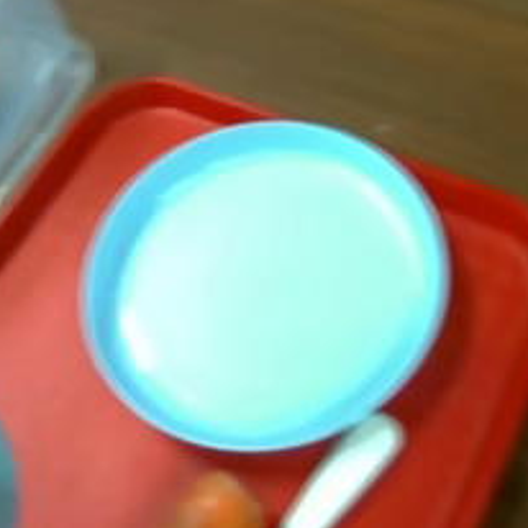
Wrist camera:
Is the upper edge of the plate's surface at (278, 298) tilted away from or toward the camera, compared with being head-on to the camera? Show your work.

Normal (right, down, forward): [-0.17, -0.45, -0.88]
Result: Away

